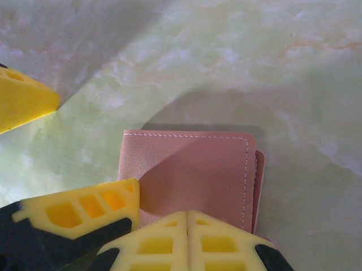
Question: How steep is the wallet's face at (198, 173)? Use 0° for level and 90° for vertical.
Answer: 2°.

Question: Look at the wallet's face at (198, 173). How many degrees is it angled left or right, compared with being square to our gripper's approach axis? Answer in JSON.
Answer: {"direction": "left", "degrees": 21}

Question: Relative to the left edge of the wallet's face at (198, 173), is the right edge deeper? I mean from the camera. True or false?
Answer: False.

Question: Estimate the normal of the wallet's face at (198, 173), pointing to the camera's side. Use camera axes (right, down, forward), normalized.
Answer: (-0.34, -0.10, -0.94)

